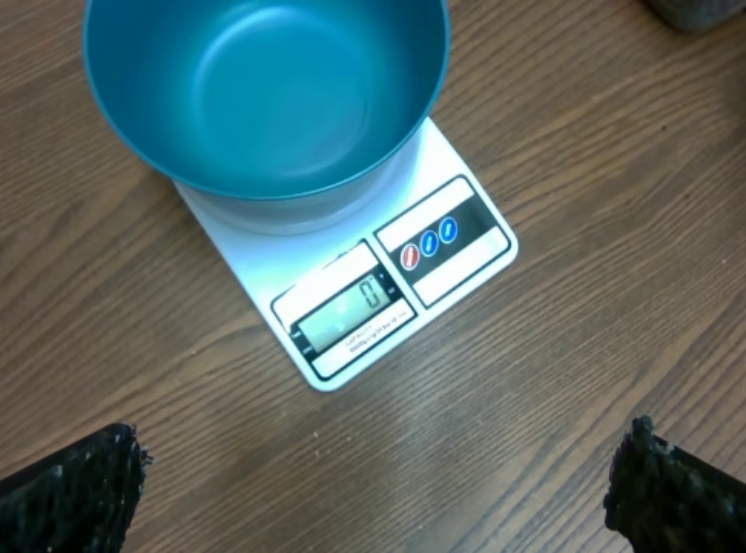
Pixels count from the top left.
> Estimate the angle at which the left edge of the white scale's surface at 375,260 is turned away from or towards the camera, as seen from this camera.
6° towards the camera
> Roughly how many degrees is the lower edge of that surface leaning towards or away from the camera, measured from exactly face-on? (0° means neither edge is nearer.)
8° towards the camera
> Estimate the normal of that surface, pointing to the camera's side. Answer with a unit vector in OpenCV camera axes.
[0.10, -0.10, -0.99]
